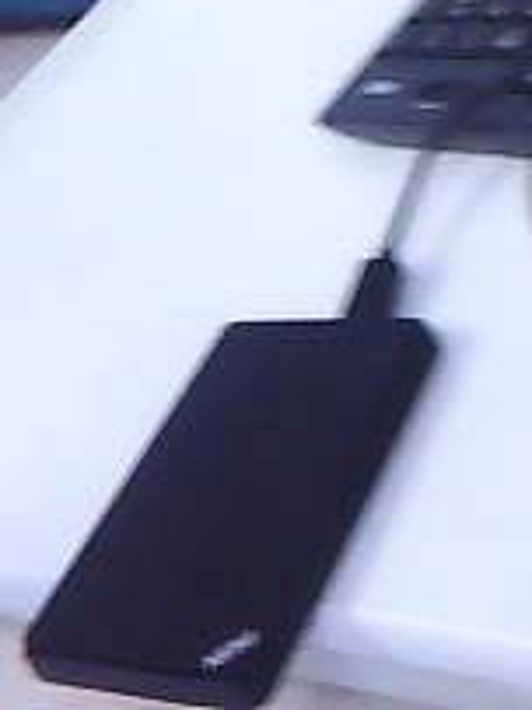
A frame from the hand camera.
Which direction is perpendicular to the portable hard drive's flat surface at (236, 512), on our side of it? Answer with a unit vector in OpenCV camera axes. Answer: x=-0.47, y=-0.69, z=-0.55
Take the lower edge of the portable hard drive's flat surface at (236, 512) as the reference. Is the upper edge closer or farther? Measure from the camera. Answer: farther
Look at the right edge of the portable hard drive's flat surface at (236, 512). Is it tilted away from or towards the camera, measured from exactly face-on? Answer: towards
